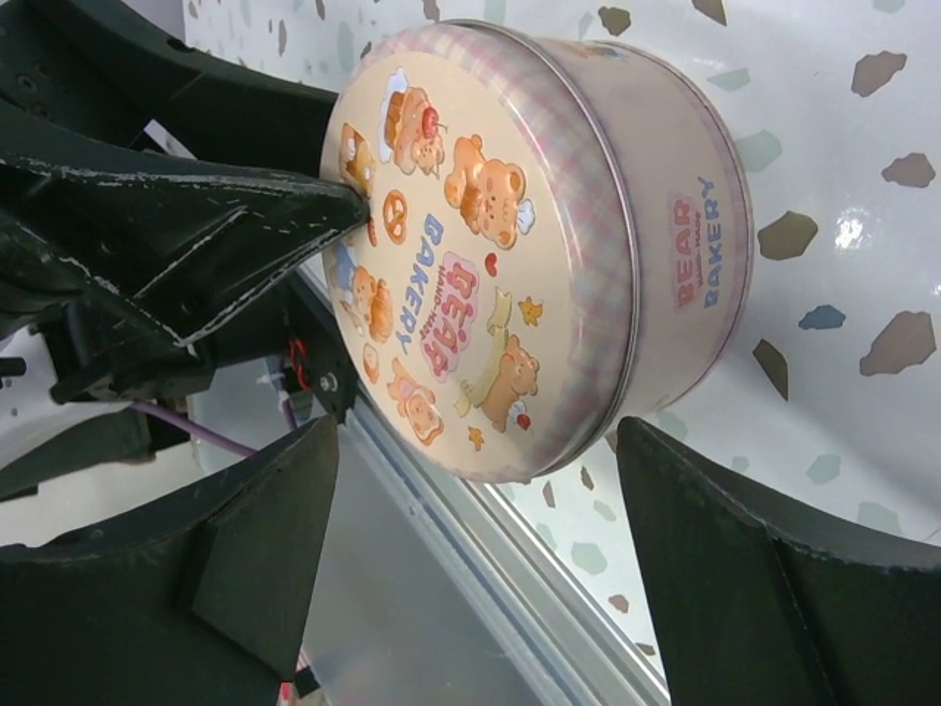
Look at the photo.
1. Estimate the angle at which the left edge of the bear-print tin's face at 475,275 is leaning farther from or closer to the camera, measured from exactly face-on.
Farther from the camera by 50°.
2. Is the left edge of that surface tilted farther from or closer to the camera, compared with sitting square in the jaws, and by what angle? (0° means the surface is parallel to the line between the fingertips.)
Farther from the camera by 49°.
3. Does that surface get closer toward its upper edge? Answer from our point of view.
Yes.
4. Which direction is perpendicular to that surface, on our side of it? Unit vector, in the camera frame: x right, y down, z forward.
x=-0.76, y=0.26, z=-0.59
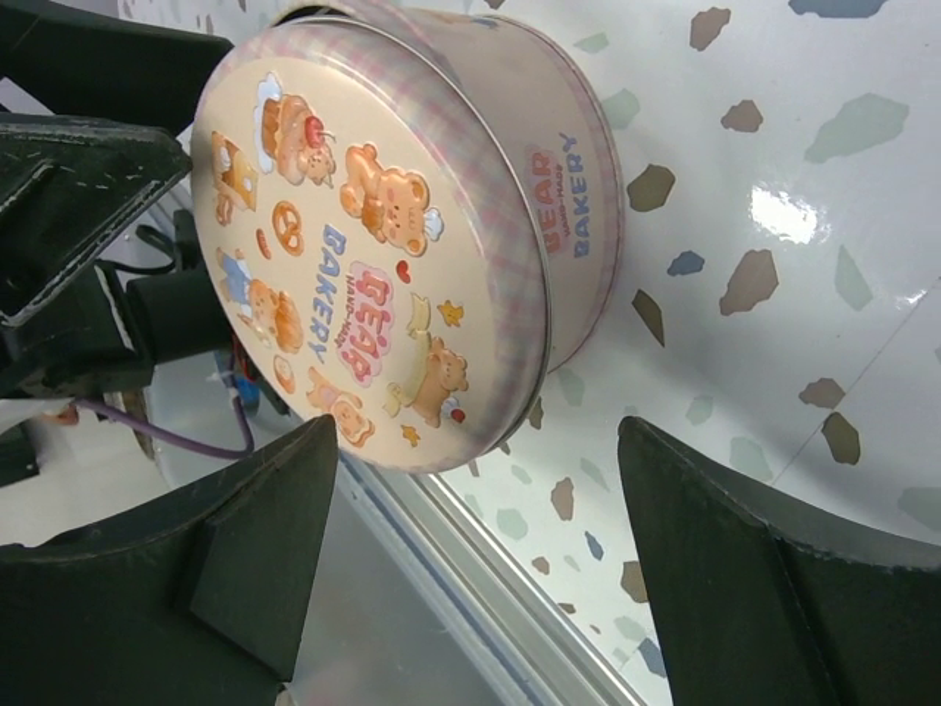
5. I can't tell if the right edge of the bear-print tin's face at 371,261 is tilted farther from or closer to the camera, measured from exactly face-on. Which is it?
Closer to the camera.
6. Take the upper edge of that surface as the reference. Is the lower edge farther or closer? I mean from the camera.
Farther.
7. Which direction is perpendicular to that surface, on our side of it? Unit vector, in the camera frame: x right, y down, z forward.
x=-0.59, y=0.41, z=-0.70
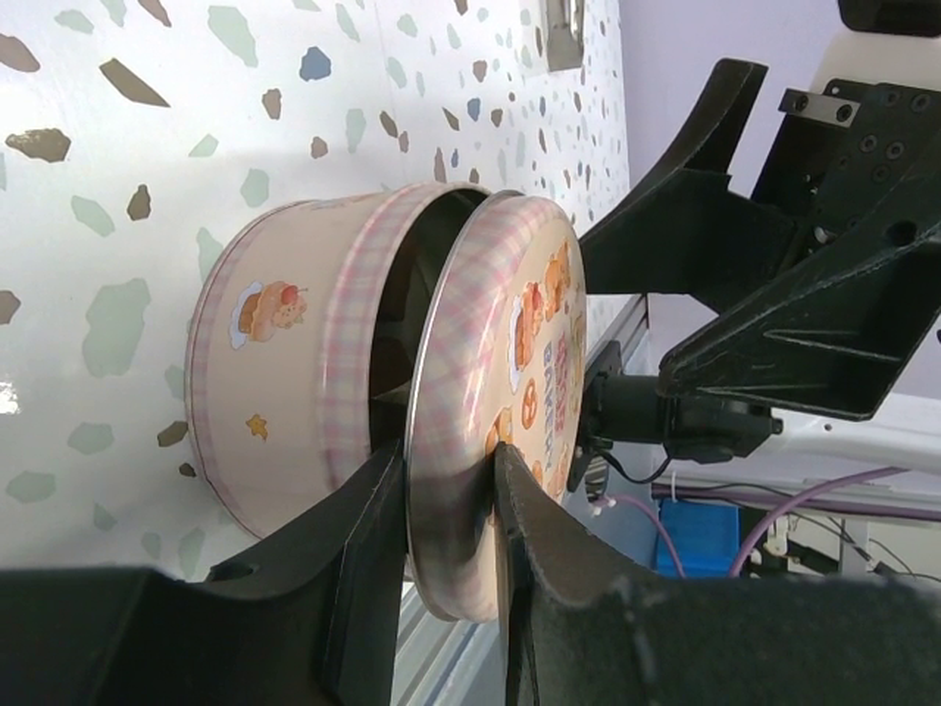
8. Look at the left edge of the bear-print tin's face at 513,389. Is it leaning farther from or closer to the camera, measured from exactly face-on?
Closer to the camera.
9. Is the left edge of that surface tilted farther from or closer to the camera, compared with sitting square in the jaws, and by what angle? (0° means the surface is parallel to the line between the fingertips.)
Closer to the camera by 64°.
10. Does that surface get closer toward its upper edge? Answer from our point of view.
Yes.
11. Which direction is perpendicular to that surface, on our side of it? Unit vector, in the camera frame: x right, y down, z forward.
x=0.90, y=0.14, z=-0.41
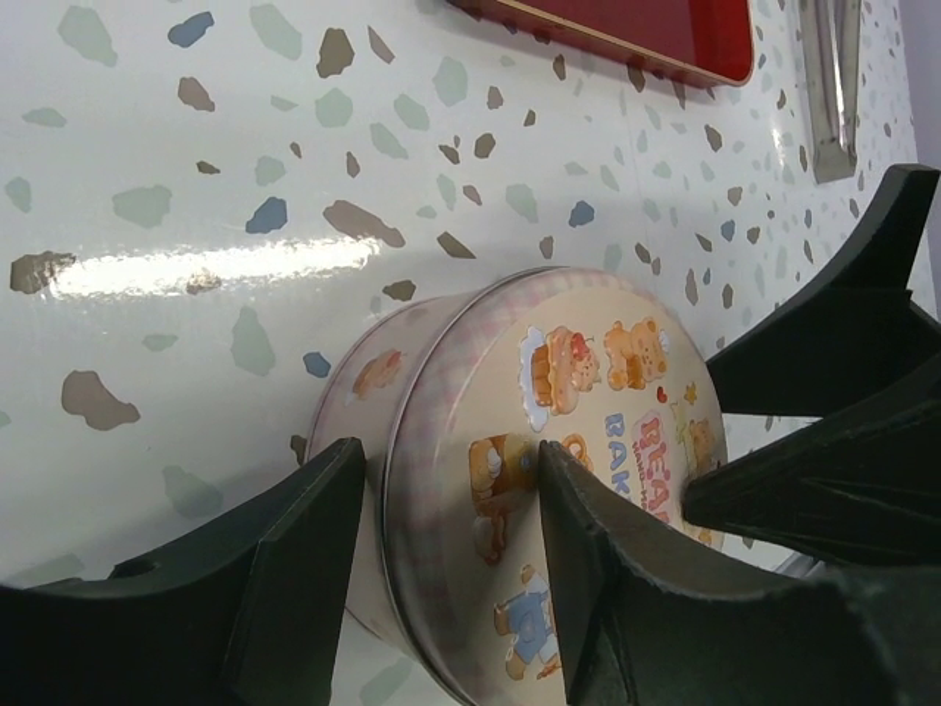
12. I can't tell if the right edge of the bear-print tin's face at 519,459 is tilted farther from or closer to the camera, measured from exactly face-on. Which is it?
Farther from the camera.
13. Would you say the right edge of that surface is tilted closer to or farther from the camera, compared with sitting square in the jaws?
Farther from the camera.
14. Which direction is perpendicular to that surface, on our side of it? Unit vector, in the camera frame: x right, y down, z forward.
x=0.59, y=-0.06, z=-0.81
